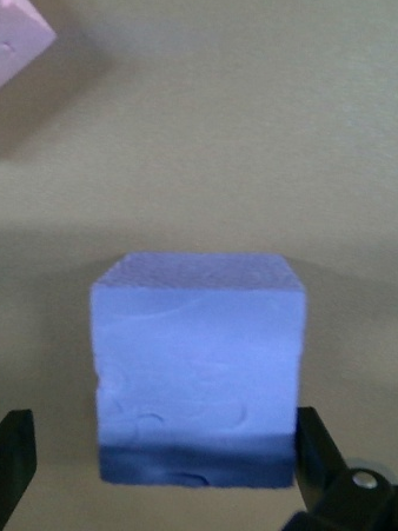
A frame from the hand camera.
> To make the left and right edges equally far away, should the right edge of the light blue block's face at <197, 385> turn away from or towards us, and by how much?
turn it away from us by 3°
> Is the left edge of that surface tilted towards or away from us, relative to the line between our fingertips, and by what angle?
away by 4°
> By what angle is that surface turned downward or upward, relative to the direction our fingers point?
down by 4°
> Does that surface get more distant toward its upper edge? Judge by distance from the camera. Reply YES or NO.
NO
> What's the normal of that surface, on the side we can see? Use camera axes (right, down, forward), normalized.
x=-0.04, y=0.21, z=-0.98
